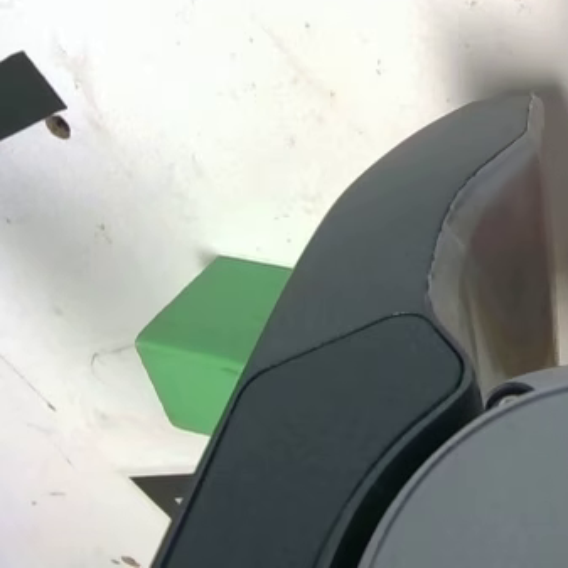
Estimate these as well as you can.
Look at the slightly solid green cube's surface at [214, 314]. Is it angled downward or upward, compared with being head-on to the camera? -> upward
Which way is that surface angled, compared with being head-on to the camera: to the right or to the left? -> to the left
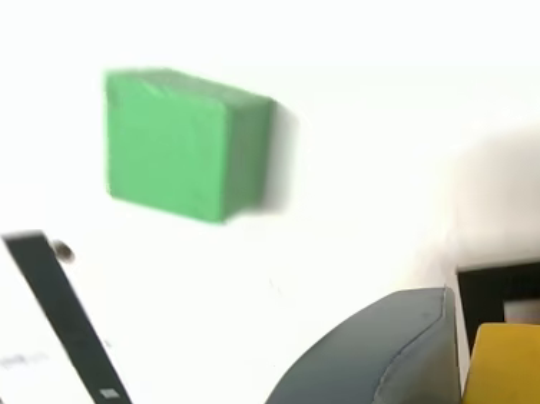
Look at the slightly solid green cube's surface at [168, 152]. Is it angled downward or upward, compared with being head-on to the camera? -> downward
